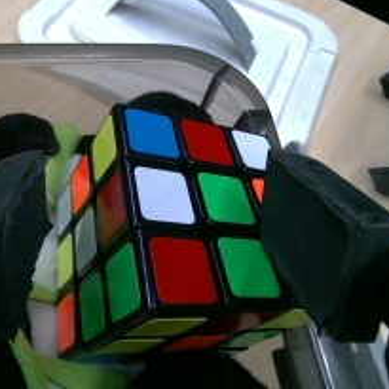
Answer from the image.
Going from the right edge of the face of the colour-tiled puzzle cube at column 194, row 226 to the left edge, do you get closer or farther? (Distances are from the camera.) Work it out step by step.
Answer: Normal (right, down, forward): x=0.46, y=-0.55, z=-0.69
Result: closer
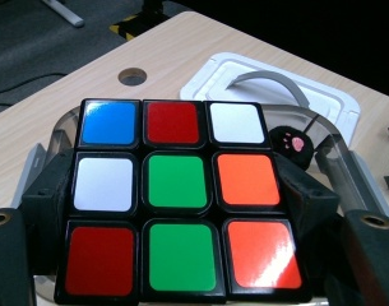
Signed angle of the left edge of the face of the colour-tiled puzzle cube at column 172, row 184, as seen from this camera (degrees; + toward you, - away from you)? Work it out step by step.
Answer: Normal (right, down, forward): x=0.17, y=-0.52, z=-0.84
Result: 7
